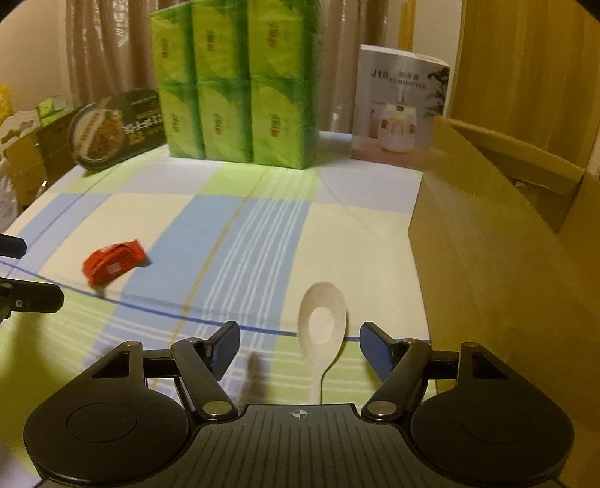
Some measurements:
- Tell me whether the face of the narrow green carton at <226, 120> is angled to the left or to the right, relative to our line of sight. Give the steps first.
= Normal (right, down, forward): [-0.27, 0.61, -0.74]
Result: left
